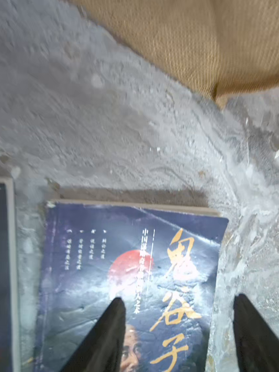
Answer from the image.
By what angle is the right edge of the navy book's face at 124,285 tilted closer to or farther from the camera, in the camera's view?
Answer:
10° farther
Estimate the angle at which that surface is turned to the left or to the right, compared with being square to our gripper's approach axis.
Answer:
23° right
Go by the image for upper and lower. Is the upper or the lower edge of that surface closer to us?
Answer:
Upper
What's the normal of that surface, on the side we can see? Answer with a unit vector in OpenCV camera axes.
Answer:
[0.19, 0.12, -0.97]
